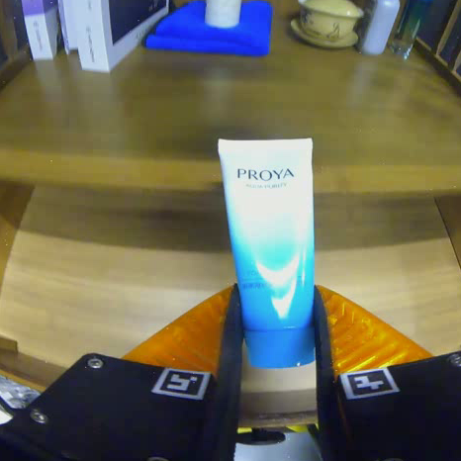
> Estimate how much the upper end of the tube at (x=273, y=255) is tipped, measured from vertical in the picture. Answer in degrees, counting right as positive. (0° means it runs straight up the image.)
-3
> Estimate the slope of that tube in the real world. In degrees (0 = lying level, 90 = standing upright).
38 degrees.
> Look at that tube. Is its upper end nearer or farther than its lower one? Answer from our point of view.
Nearer.
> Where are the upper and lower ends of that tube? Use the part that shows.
(x=267, y=139) and (x=280, y=369)
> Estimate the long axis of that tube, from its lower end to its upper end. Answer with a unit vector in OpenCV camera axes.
[-0.06, -0.97, -0.22]
